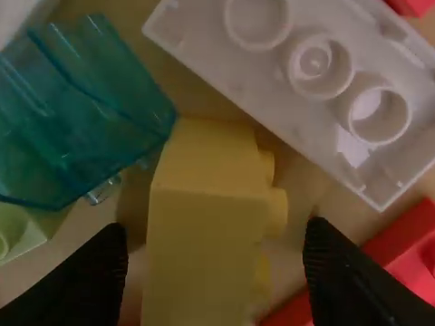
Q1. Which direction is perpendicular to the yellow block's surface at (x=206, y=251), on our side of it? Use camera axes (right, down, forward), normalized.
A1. (-0.03, 0.46, -0.89)

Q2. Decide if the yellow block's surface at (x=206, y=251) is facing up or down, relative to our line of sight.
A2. Down.

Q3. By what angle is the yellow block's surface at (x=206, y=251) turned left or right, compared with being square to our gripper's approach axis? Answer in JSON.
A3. {"direction": "left", "degrees": 2}

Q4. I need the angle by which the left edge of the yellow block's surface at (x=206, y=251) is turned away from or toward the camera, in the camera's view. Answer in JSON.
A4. {"direction": "away", "degrees": 4}

